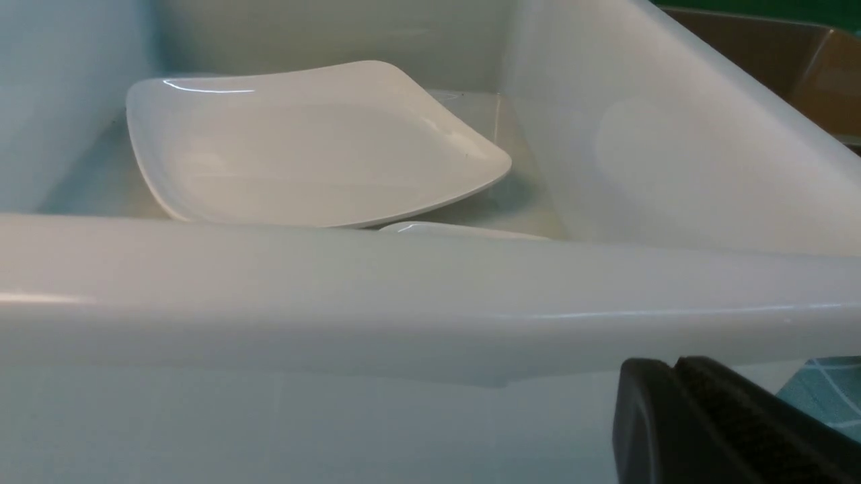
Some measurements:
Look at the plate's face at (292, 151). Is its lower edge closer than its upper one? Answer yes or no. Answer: yes
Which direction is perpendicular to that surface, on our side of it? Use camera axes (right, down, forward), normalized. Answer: (0.10, -0.81, -0.58)
